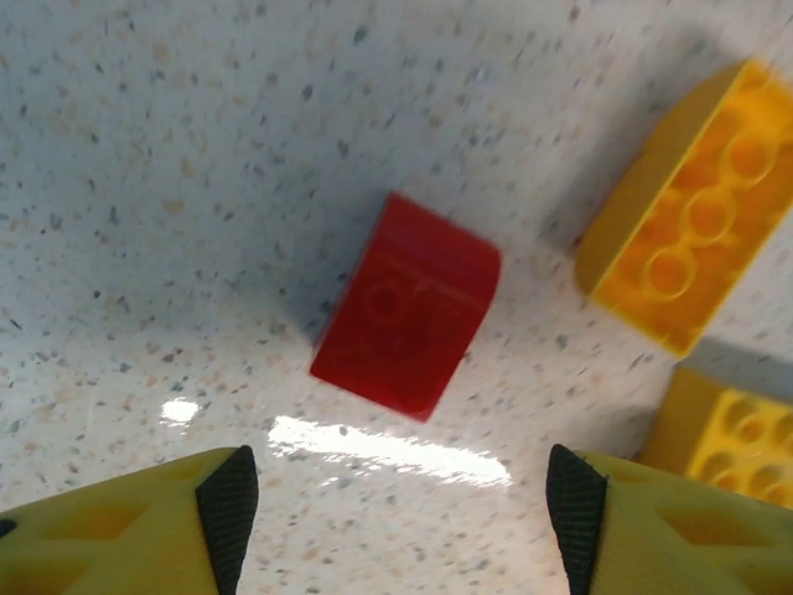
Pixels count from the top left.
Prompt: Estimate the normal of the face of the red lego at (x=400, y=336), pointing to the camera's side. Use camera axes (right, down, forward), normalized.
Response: x=0.21, y=0.24, z=-0.95

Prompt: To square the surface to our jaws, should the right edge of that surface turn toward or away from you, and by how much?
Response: Turn it toward me by 13 degrees

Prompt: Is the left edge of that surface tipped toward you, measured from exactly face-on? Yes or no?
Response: Yes

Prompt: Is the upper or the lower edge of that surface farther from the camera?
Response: Lower

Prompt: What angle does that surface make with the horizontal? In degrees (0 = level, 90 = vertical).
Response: 6 degrees

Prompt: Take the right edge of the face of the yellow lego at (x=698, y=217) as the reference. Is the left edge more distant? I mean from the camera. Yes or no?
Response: No

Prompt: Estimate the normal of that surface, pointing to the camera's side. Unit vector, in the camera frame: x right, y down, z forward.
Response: x=0.09, y=0.19, z=-0.98

